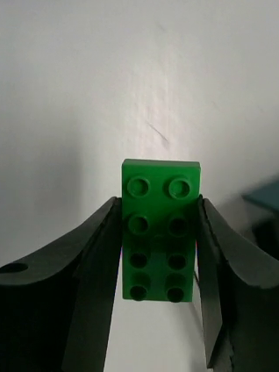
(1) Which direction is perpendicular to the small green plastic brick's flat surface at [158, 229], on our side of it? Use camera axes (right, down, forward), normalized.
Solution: x=-0.05, y=0.28, z=-0.96
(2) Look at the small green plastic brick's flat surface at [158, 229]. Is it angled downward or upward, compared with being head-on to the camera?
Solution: down
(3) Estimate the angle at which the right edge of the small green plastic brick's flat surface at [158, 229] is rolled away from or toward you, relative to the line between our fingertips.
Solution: 3° away
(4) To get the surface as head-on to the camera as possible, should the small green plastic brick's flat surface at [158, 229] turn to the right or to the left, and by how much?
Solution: 0°
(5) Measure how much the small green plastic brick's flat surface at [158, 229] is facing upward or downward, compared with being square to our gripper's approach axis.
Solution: 38° up
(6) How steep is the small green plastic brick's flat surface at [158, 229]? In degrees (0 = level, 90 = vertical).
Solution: 14°
